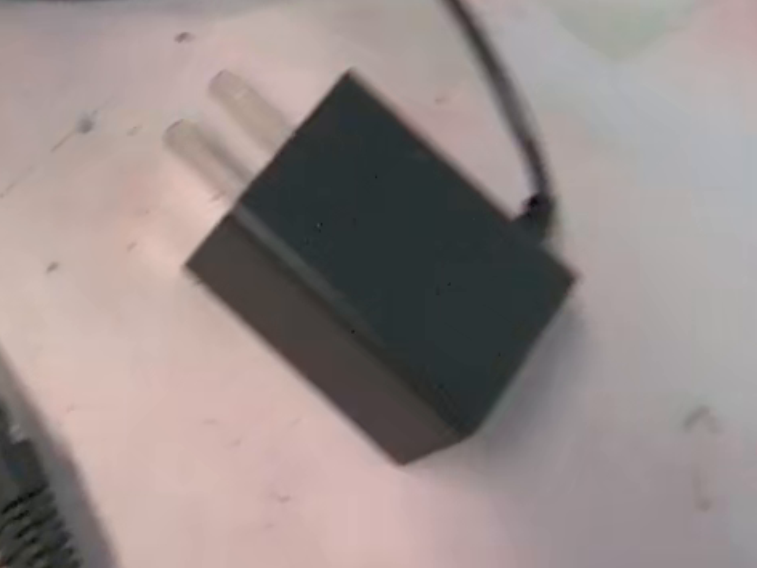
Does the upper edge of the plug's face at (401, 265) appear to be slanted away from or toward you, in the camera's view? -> Away
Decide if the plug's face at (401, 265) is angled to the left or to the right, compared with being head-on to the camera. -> Right
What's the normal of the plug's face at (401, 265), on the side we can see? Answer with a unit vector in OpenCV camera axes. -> [0.44, -0.33, -0.83]
